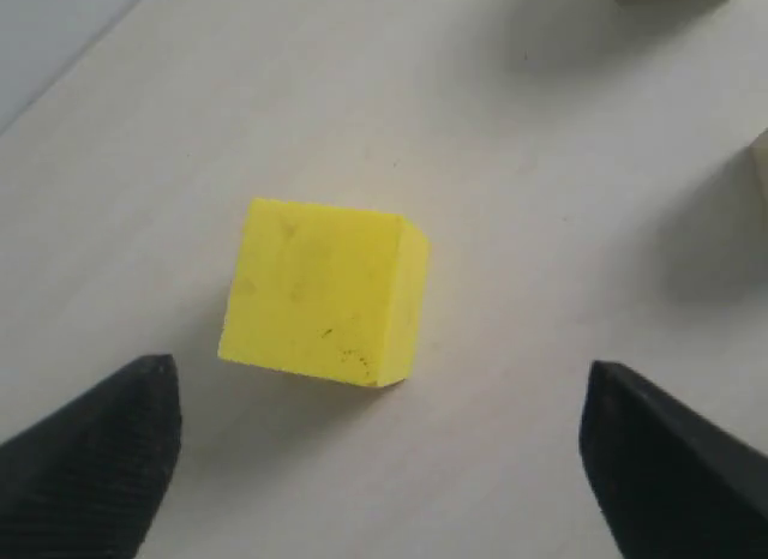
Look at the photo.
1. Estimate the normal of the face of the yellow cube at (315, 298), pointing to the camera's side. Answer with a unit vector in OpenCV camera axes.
x=-0.23, y=-0.14, z=-0.96
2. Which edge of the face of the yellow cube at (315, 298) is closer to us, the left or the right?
Right
